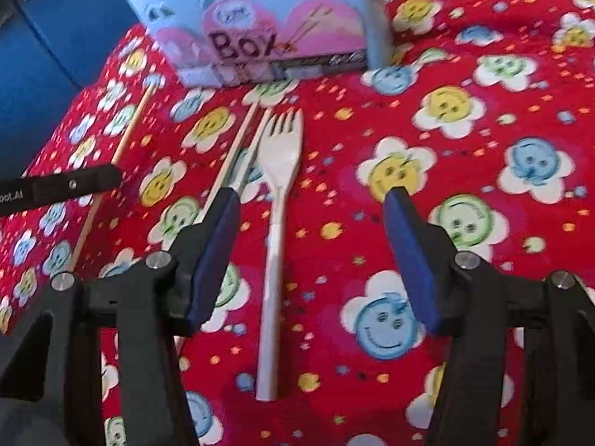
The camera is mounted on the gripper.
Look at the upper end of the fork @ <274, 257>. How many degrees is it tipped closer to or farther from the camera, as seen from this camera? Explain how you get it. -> Ends: upper <285, 109>; lower <267, 401>
Axis, lower to upper (right, down, forward): (0.03, -0.91, 0.42)
Result: 23° farther
